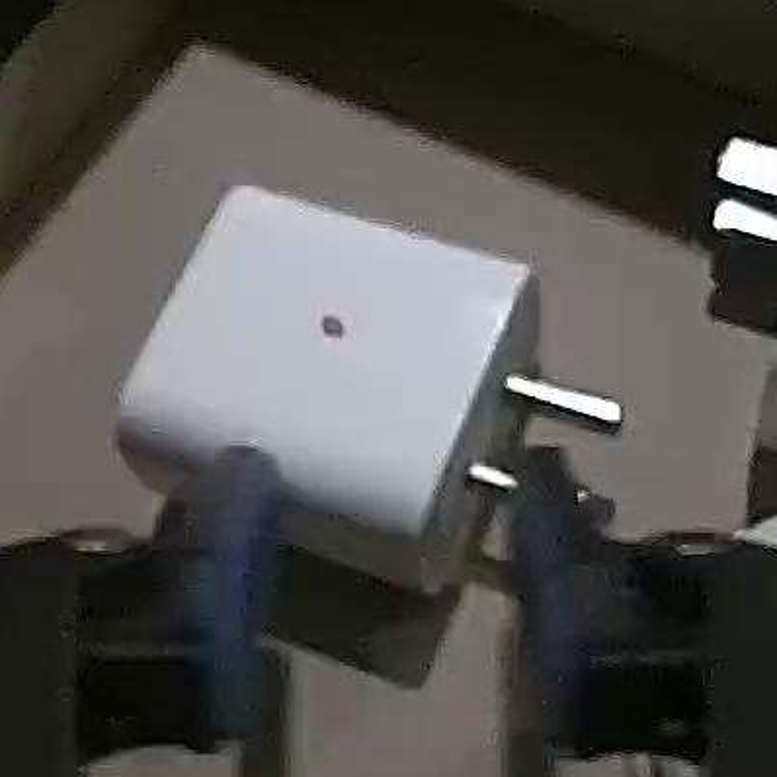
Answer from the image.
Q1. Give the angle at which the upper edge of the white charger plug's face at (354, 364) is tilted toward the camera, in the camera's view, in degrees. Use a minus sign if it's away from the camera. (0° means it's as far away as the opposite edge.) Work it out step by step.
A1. Normal (right, down, forward): (-0.13, -0.45, -0.88)
Result: -28

